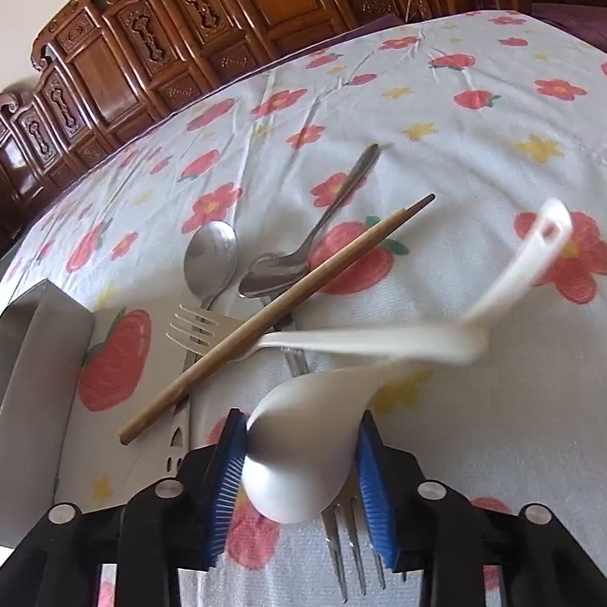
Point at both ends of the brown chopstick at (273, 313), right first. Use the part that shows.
(432, 192) and (118, 438)
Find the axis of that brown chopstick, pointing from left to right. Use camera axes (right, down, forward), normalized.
(0.79, -0.61, 0.01)
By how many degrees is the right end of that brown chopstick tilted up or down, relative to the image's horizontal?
38° up
